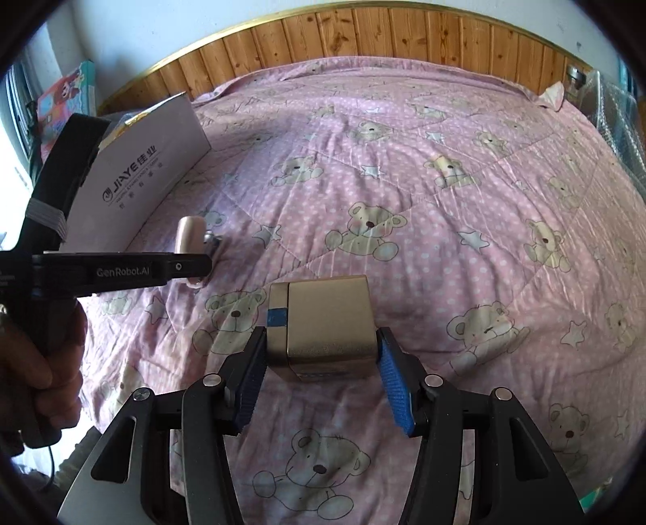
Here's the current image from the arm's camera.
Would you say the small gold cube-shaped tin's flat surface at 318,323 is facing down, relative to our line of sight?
no
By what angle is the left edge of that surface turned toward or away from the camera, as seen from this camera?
6 degrees away
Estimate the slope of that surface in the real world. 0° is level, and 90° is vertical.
6 degrees
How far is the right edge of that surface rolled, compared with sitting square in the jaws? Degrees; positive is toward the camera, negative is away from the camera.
5
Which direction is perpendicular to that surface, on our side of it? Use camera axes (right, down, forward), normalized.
[-0.08, -0.61, -0.79]
